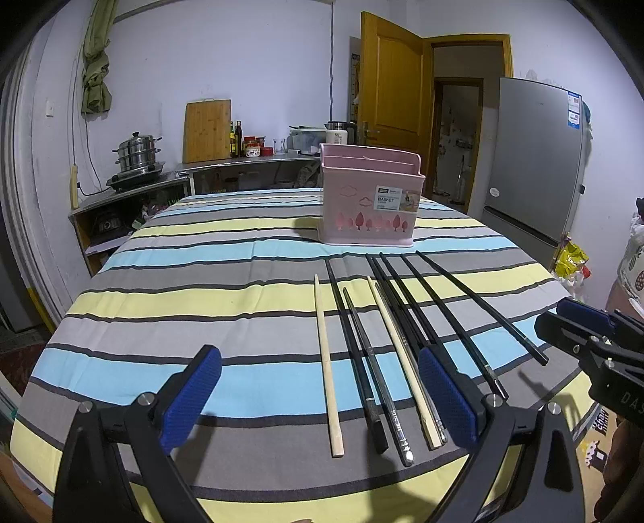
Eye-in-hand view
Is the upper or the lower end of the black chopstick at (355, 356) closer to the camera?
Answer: The lower end.
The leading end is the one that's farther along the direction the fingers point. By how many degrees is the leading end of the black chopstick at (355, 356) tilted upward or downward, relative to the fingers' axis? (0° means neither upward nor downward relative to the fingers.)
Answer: 18 deg upward.
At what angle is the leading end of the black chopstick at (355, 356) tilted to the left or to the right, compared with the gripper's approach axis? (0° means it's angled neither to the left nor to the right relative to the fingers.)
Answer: 7 deg to the left.
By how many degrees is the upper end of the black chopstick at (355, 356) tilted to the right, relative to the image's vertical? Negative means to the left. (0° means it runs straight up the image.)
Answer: -16
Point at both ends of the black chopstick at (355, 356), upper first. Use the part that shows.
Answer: (326, 259) and (383, 452)
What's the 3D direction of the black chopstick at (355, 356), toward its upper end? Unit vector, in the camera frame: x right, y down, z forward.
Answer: (-0.14, -0.50, 0.86)
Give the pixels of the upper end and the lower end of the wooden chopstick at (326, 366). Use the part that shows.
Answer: (315, 274) and (338, 457)
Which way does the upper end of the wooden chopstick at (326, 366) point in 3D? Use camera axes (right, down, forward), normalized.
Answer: (-0.09, -0.49, 0.87)
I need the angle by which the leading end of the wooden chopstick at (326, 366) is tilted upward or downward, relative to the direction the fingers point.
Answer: 18 deg upward.
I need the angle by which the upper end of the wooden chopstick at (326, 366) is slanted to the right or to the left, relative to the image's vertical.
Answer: 7 deg to the left.
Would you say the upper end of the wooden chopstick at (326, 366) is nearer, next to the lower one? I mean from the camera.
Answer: No.
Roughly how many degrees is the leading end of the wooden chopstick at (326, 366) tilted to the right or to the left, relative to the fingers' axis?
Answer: 4 deg to the left.
